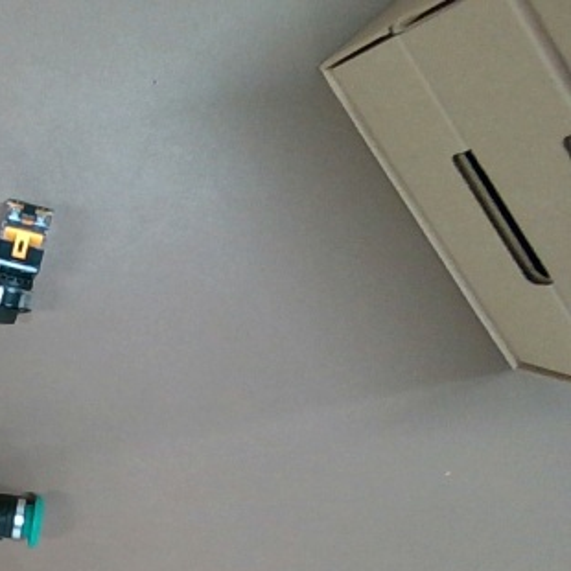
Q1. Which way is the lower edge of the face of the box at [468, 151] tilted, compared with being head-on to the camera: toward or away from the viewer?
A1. Away.

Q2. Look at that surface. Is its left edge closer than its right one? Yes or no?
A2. No.

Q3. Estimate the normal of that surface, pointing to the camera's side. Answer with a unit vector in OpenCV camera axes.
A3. x=-0.77, y=0.59, z=-0.22

